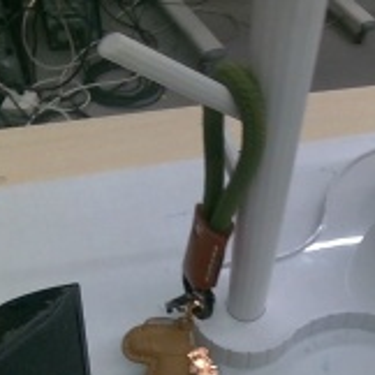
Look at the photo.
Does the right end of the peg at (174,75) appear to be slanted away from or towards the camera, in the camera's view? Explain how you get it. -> Ends: right (240,108); left (101,39)
Axis, left to right (right, down, forward): (0.76, 0.21, 0.61)
Result: away from the camera
